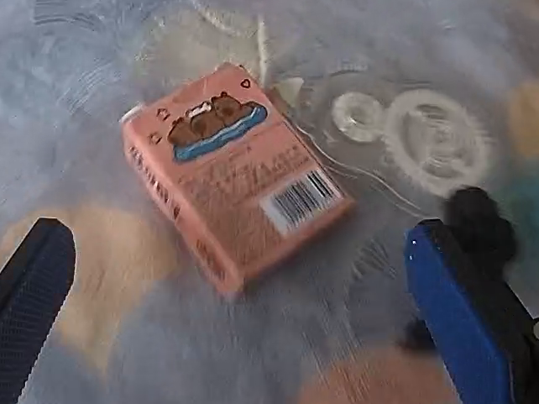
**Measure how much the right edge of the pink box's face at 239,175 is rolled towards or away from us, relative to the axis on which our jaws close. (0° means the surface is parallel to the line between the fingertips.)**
8 degrees away.

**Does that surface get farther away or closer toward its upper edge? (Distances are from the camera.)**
Farther away.

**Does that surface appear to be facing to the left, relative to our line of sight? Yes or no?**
No.

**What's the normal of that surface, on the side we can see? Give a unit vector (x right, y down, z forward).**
x=0.20, y=-0.41, z=-0.89

